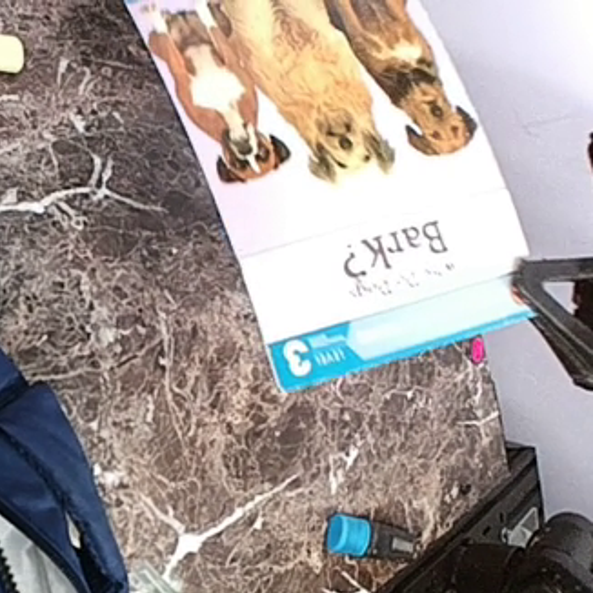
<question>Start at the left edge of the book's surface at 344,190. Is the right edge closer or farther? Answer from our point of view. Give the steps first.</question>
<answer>Normal (right, down, forward): (0.17, -0.18, -0.97)
Result: farther</answer>
